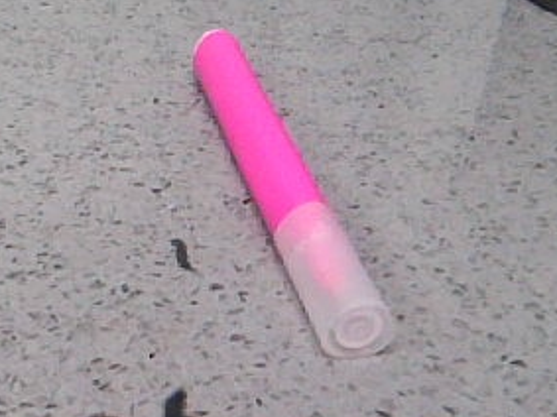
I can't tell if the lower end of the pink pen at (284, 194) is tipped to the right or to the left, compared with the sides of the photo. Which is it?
To the right
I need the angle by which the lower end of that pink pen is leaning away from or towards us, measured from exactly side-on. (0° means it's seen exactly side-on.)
50° towards us
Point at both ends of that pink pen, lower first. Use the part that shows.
(367, 356) and (203, 35)
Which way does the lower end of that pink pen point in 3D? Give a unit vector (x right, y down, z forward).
[0.30, 0.61, -0.73]
